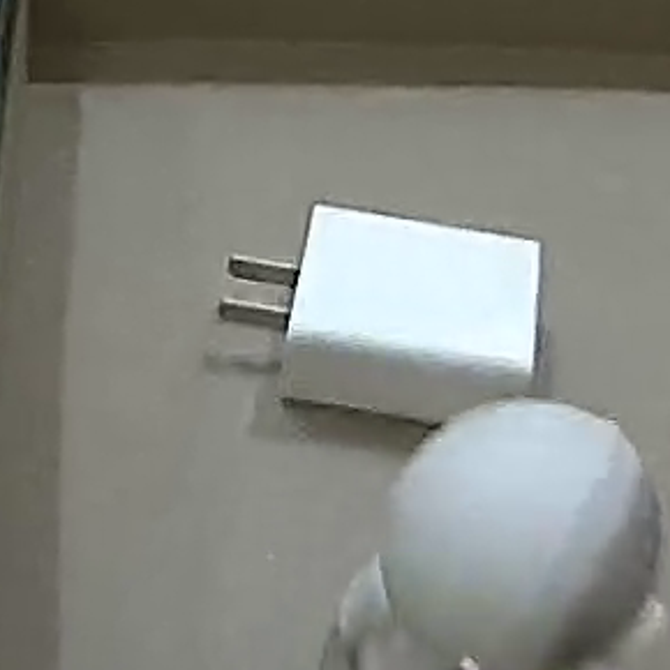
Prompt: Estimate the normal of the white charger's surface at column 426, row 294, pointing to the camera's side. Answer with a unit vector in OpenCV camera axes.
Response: [0.10, -0.62, -0.77]

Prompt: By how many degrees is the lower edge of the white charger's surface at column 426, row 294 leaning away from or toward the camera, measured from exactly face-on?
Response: 41° toward

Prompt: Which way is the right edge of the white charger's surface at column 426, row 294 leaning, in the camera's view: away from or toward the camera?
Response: away

